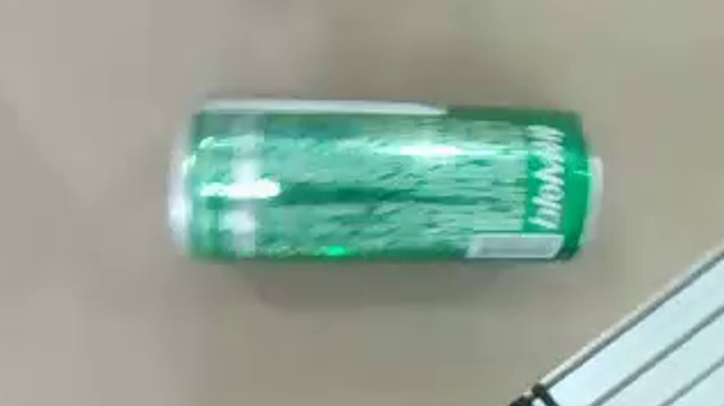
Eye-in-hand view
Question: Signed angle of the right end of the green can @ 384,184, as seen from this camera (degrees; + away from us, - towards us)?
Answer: 9

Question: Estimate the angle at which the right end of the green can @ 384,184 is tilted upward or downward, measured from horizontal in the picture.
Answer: 2 deg down

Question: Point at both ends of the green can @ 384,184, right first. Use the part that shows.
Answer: 599,193 and 169,180

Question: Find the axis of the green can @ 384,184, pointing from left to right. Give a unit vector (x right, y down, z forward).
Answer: [0.99, 0.03, 0.11]

